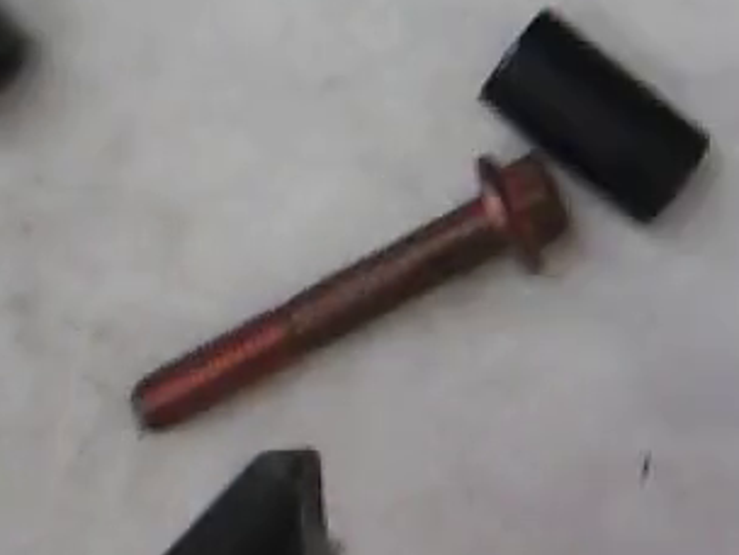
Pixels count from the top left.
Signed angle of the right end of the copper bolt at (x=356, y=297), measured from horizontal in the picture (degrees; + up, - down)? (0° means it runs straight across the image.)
28
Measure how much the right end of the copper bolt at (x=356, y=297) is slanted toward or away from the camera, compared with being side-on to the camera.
13 deg toward the camera
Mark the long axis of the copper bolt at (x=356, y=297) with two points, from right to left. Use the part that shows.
(x=559, y=191) and (x=136, y=414)
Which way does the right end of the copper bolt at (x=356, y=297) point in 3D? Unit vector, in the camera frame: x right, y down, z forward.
[0.87, -0.46, -0.20]
